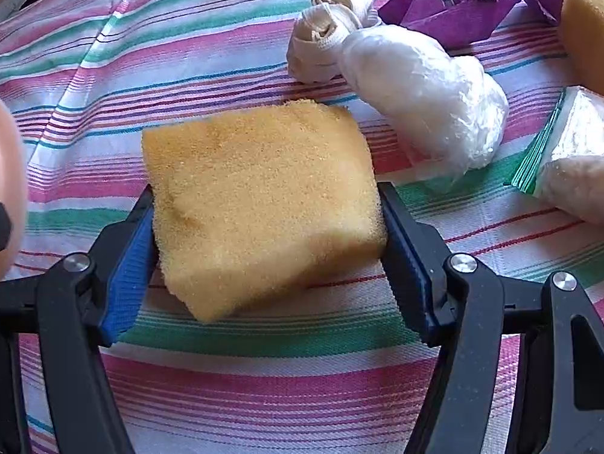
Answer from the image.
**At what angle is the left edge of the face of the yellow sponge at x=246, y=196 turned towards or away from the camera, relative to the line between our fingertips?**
5 degrees away

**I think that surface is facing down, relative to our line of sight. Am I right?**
No

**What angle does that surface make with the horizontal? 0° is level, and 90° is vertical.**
11 degrees

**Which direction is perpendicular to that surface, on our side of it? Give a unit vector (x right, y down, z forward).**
x=-0.02, y=-0.44, z=-0.90

